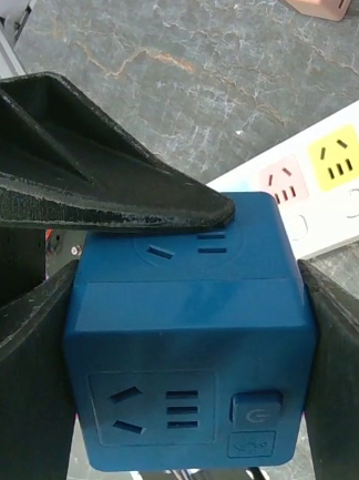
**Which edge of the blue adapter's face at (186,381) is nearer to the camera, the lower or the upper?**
upper

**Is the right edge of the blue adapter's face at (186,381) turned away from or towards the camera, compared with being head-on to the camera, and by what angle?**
2° away

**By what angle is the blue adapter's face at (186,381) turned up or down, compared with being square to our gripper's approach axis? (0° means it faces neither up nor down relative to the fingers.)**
19° up

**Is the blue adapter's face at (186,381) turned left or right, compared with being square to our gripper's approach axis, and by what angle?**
2° right

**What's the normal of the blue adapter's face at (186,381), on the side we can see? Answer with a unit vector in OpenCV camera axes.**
[0.01, 0.57, -0.82]

